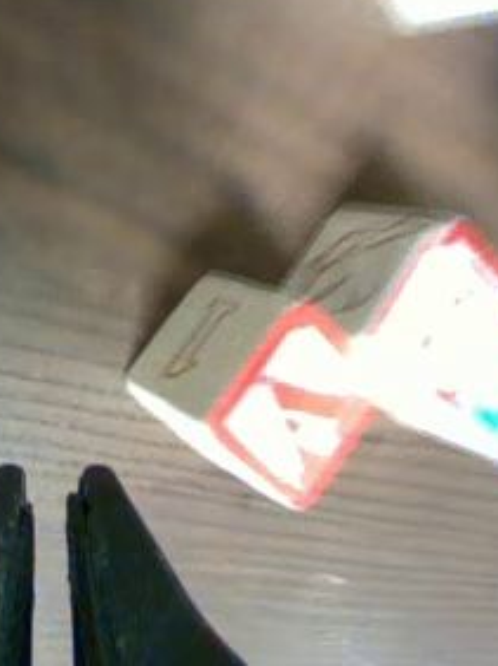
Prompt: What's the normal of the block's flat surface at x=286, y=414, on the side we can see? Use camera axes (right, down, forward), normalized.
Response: x=0.60, y=0.22, z=-0.77

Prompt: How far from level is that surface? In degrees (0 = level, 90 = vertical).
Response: 0 degrees

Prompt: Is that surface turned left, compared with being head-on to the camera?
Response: no

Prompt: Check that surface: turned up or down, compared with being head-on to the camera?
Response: down

